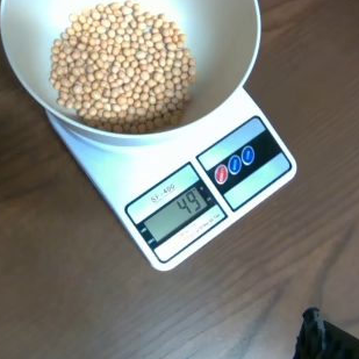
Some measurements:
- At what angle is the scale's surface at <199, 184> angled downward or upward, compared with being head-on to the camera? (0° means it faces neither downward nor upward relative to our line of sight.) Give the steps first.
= Normal (right, down, forward): [0.27, -0.16, -0.95]
Result: upward by 9°
